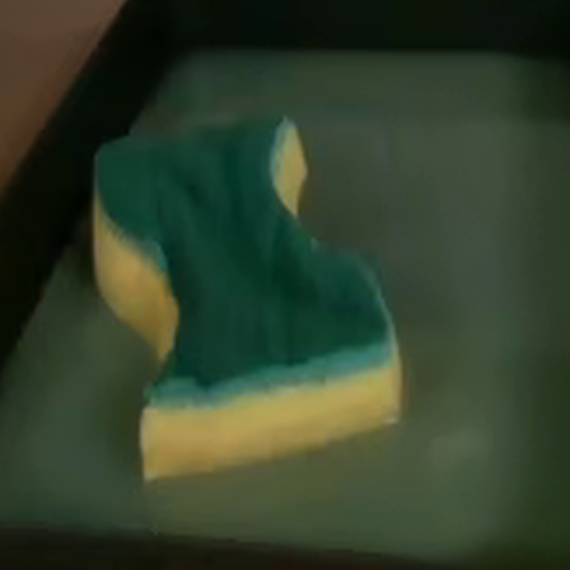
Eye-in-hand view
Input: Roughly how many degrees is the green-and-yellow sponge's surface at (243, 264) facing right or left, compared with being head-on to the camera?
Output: left by 9 deg
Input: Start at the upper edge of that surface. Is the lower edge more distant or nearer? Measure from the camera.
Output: nearer
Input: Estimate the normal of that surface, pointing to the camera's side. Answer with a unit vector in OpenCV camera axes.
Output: [-0.08, -0.71, -0.70]
